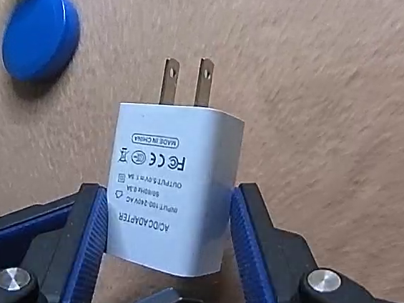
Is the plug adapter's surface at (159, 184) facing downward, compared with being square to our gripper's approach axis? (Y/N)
N
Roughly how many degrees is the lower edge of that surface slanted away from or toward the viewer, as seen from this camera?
toward by 6 degrees
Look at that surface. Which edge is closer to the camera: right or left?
right
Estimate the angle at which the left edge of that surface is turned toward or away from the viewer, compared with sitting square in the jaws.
away by 28 degrees
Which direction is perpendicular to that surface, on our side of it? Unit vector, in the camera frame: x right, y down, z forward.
x=-0.40, y=-0.15, z=-0.90
